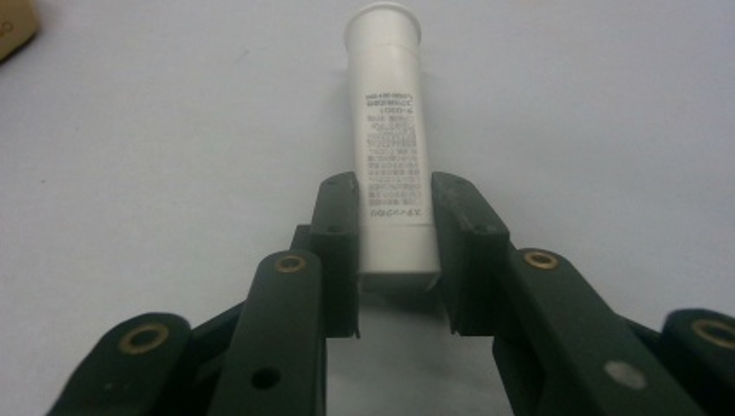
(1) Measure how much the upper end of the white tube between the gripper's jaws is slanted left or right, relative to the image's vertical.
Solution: 5° left
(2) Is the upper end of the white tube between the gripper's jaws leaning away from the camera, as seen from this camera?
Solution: yes
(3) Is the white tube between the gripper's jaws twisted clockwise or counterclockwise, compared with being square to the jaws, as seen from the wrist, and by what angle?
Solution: 4° counterclockwise
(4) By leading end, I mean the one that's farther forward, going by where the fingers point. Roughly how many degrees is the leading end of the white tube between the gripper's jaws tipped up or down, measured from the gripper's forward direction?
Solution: 49° up
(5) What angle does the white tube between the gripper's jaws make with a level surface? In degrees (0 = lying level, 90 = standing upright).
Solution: 5°
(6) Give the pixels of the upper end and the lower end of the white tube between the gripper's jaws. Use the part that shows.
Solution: (379, 2) and (404, 286)
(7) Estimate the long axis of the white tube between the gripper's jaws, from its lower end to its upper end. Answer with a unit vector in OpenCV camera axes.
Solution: [-0.05, -0.92, 0.40]
